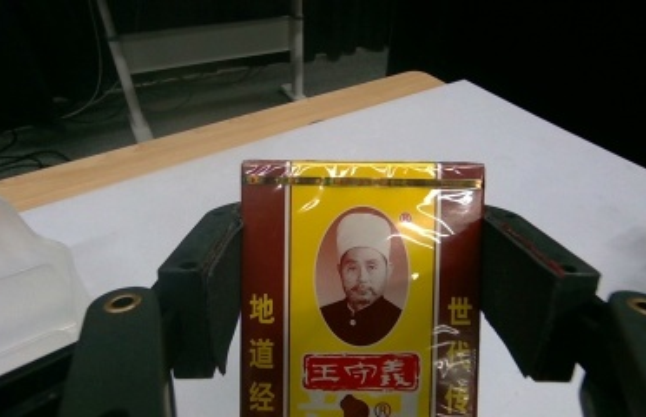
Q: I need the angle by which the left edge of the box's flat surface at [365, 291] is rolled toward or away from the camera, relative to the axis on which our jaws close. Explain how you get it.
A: Normal (right, down, forward): x=0.00, y=0.01, z=-1.00
Line between the fingertips: x=1.00, y=0.00, z=0.00
Result: 0 deg.
